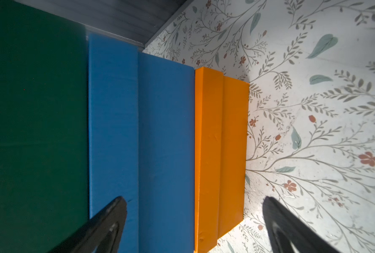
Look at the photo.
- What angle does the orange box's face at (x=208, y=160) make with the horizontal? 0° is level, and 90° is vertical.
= 86 degrees.
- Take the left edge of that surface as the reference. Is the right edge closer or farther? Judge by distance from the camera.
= Farther.
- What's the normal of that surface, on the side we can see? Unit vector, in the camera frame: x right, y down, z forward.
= (0.52, 0.07, -0.85)
